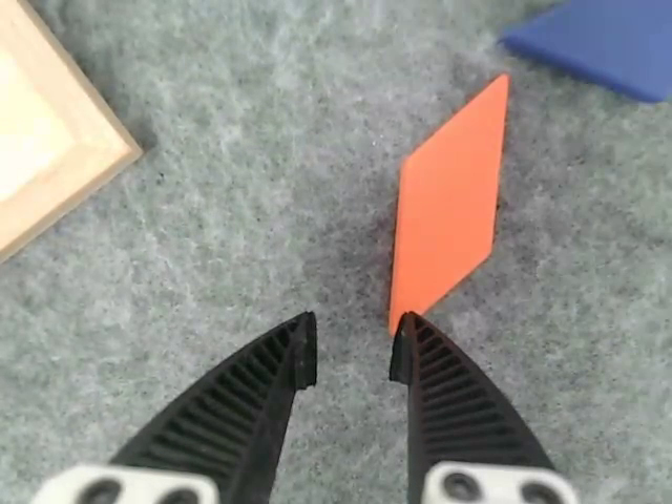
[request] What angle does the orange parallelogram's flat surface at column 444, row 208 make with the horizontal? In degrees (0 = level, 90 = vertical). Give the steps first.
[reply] Normal (right, down, forward): (0.02, 0.14, -0.99)
Up: (0.01, 0.12, -0.99)
Result: 1°
